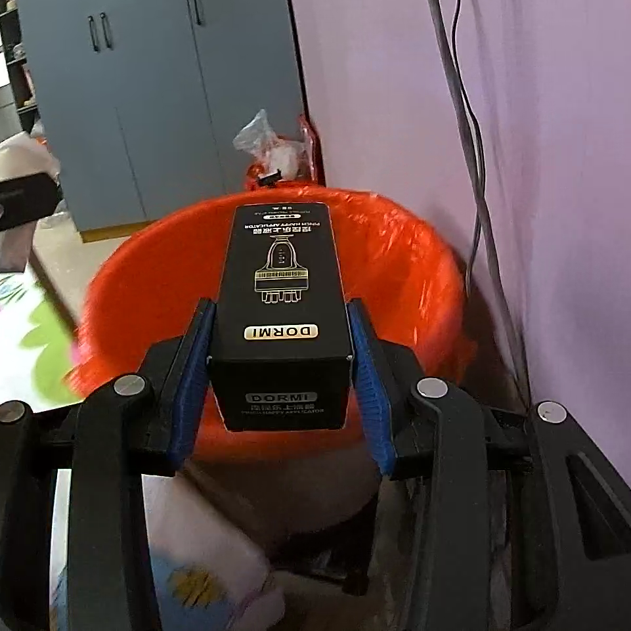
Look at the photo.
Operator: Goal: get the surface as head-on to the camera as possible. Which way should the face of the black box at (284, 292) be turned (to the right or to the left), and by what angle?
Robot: Turn it to the right by 4 deg
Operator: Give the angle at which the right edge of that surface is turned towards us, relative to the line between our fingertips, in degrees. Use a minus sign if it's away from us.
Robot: 3
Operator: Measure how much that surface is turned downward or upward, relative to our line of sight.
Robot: Upward by 48 deg
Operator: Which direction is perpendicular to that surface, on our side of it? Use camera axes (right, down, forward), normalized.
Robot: x=0.00, y=-0.71, z=-0.71
